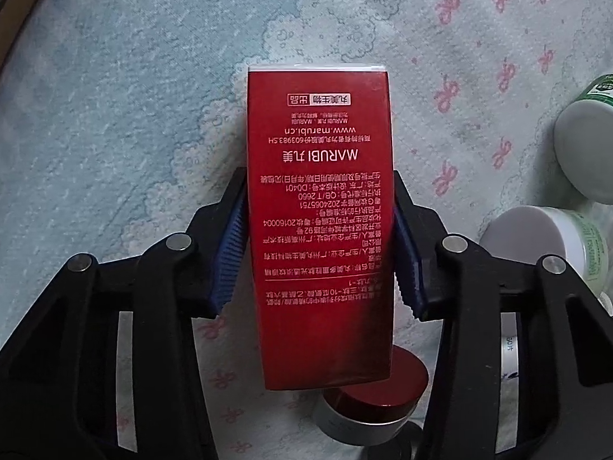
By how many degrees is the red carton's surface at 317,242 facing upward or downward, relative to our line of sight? 11 deg down
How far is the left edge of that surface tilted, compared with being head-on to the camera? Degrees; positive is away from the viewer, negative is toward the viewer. -6
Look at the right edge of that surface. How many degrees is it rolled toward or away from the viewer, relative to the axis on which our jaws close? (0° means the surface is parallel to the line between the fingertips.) 5 deg away
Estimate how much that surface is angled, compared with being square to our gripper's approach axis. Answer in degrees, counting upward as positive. 30
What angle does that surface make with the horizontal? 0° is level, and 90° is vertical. 18 deg
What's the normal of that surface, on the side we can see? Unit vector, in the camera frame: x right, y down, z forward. [0.07, 0.15, -0.99]
